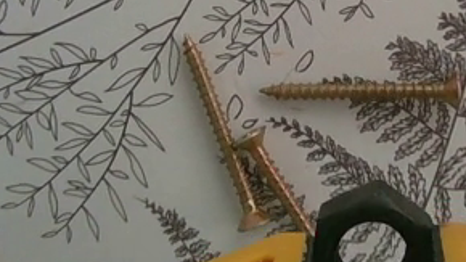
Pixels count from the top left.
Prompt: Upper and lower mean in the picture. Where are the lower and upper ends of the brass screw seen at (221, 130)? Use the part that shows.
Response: (257, 226) and (186, 35)

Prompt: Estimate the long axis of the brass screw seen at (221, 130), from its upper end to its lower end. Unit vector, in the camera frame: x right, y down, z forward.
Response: (0.36, 0.93, 0.03)

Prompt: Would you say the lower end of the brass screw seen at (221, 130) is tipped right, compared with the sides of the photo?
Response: Yep

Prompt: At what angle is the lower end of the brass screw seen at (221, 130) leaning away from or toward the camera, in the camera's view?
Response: 1° away

